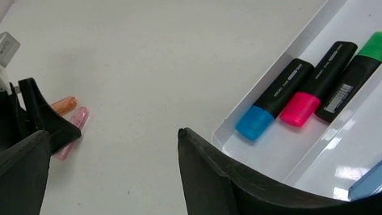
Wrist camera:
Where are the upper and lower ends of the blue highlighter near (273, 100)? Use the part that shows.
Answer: (305, 60) and (243, 136)
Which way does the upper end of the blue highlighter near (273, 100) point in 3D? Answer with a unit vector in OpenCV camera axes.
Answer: [0.63, -0.75, 0.19]
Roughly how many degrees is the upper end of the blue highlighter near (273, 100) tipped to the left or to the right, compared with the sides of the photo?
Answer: 39° right
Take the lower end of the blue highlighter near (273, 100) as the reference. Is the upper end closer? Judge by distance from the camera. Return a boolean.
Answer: false
